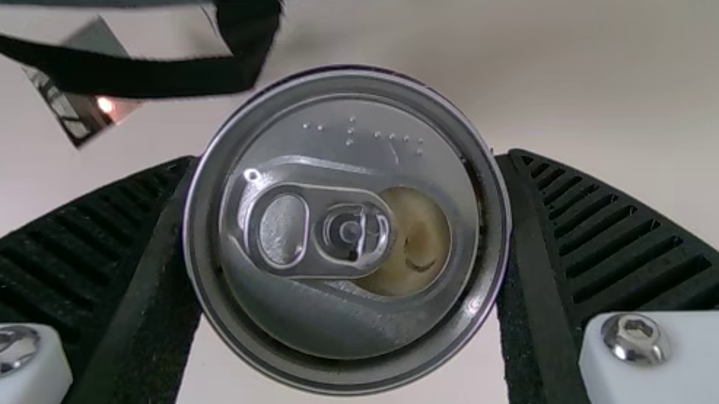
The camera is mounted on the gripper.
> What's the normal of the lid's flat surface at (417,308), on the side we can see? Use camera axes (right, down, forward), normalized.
[-0.05, 0.00, -1.00]
